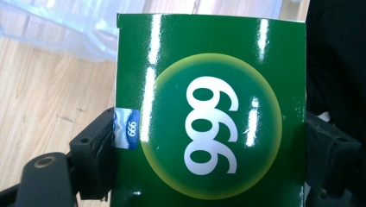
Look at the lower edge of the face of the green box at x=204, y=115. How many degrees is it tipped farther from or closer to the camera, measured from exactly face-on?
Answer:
farther by 4°
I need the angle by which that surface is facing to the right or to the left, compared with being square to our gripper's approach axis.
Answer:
left by 2°
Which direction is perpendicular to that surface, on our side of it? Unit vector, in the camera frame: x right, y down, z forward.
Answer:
x=-0.03, y=0.00, z=-1.00
